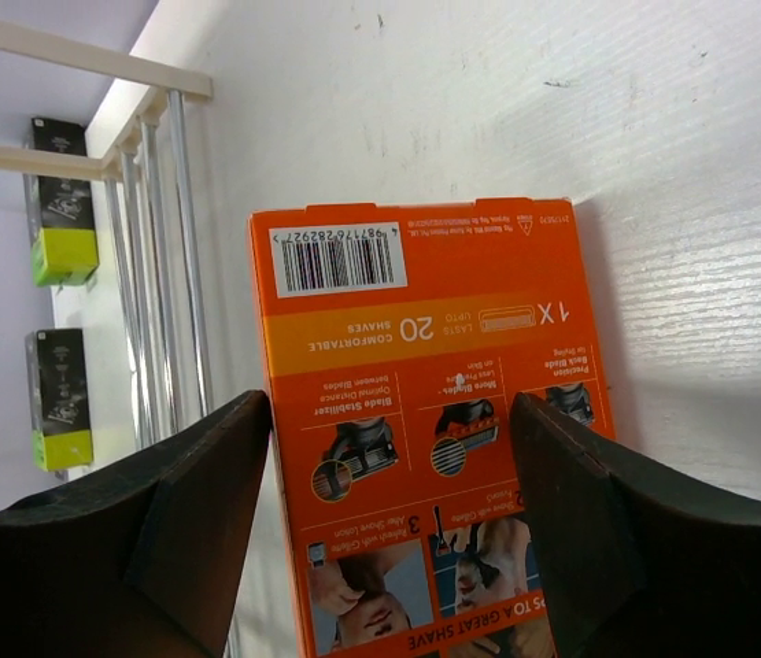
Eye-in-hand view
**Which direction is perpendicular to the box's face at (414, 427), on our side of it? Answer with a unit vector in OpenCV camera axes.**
(0.25, -0.12, -0.96)

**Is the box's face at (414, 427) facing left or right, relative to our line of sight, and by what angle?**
18° right

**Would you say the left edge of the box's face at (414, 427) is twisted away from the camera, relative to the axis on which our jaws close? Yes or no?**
no

